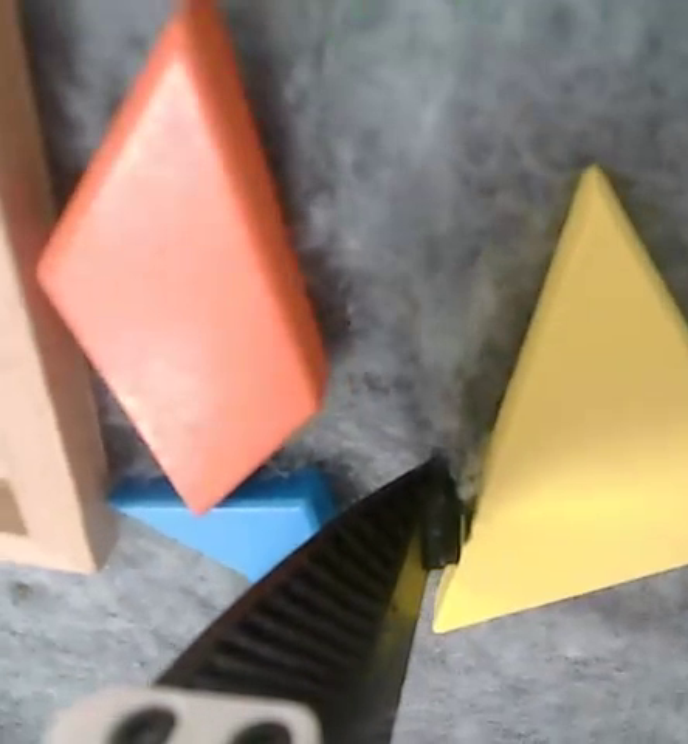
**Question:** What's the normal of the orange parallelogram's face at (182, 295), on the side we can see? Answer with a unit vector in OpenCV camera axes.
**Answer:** (-0.19, 0.70, -0.69)

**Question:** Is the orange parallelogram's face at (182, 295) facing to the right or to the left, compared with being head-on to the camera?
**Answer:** Left

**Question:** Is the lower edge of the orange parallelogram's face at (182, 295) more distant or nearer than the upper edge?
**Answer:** More distant

